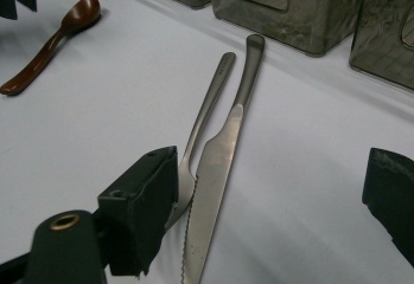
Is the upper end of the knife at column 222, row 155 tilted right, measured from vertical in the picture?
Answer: Yes
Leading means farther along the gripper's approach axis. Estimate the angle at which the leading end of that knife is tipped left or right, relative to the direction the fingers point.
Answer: 15 degrees right
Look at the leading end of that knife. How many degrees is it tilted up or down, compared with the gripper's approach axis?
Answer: 34 degrees up
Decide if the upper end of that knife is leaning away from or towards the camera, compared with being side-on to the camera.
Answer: Away
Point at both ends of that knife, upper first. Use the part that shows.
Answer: column 261, row 36 and column 180, row 282
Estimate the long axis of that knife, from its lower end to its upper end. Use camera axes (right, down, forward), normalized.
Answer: x=0.30, y=-0.77, z=0.57
